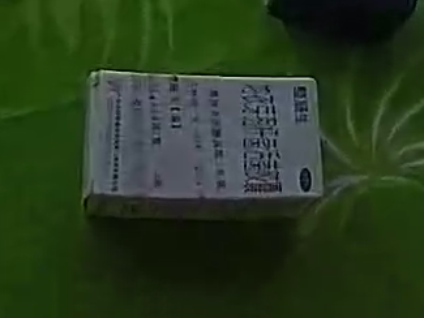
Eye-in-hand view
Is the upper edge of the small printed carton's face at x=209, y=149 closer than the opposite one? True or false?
false
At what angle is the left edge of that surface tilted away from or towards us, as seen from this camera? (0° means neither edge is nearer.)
towards by 10 deg
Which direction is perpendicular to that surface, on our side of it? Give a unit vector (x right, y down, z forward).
(0.17, -0.22, -0.96)
